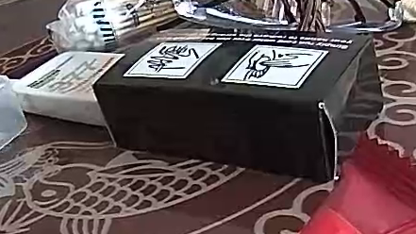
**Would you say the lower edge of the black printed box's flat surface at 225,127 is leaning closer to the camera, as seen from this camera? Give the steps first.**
Normal (right, down, forward): [-0.50, 0.51, -0.69]
Result: no

